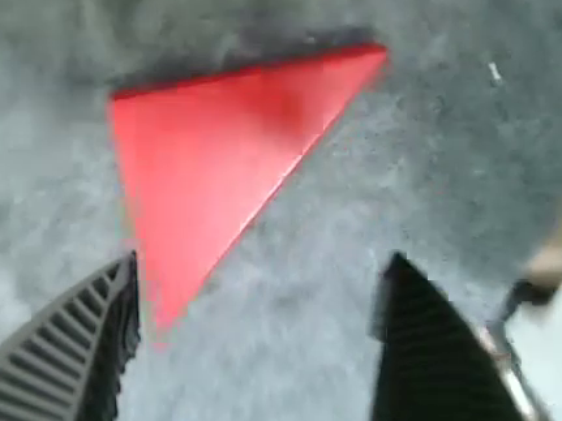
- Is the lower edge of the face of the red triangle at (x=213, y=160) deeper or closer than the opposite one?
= Deeper.
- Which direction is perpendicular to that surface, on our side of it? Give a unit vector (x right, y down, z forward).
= (0.13, 0.44, -0.89)
